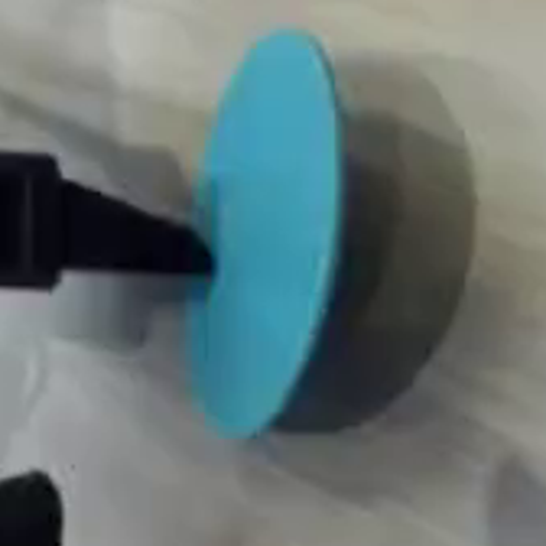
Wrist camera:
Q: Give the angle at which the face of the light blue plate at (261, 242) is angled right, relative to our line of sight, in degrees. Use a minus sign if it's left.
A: -68
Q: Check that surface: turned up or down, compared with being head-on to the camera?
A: Up
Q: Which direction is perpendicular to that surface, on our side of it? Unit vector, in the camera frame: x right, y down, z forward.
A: [-0.91, -0.14, -0.39]
